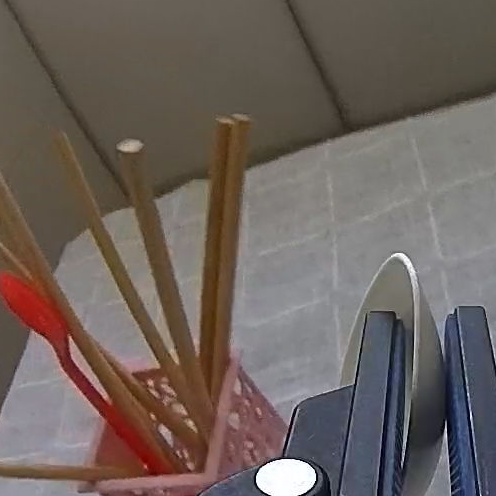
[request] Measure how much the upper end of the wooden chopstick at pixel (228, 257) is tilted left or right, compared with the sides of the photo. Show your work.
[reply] Ends: upper (242, 115); lower (219, 398)
Result: Right by 5 degrees.
